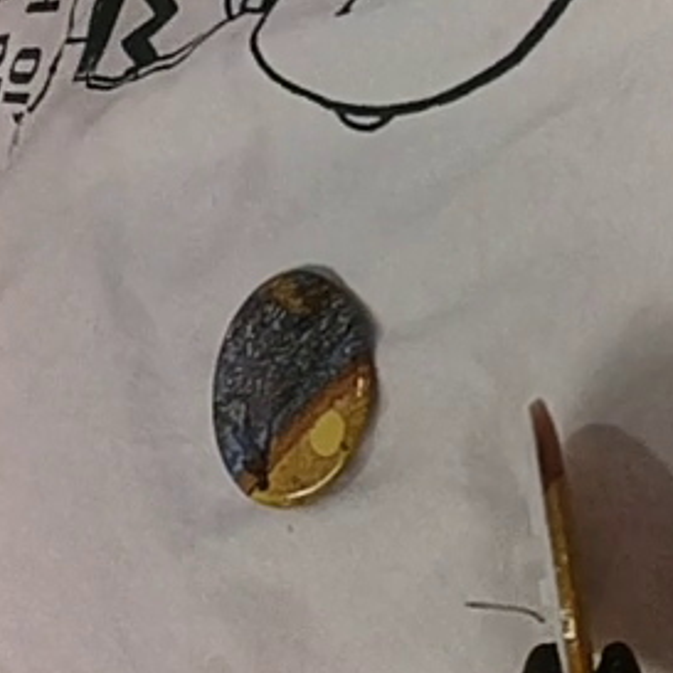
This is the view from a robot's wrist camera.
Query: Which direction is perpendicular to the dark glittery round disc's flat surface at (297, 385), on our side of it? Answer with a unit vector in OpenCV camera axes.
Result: x=-0.70, y=-0.15, z=-0.70
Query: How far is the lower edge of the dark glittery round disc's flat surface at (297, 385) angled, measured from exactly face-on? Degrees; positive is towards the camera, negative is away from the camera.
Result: 9
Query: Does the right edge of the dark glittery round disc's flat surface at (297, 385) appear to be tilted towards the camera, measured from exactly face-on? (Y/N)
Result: Y
